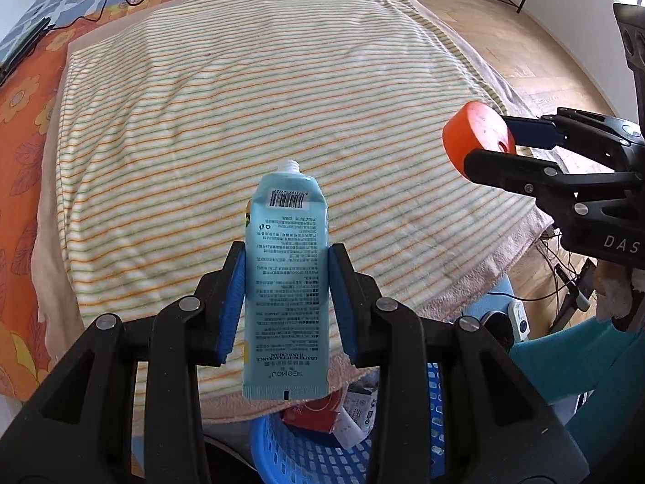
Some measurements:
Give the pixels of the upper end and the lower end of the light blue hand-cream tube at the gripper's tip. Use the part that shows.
289,160 and 283,401

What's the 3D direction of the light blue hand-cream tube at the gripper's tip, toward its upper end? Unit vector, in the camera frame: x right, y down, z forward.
x=-0.01, y=-0.99, z=0.12

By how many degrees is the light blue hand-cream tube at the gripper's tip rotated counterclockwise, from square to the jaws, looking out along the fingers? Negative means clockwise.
-1

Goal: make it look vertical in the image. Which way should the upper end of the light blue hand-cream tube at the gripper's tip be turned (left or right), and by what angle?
Turn it left by 1 degree

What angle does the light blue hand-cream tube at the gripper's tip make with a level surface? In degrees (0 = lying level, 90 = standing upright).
9 degrees

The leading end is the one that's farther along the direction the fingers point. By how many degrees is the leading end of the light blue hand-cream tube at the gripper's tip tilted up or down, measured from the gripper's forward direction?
Up by 55 degrees

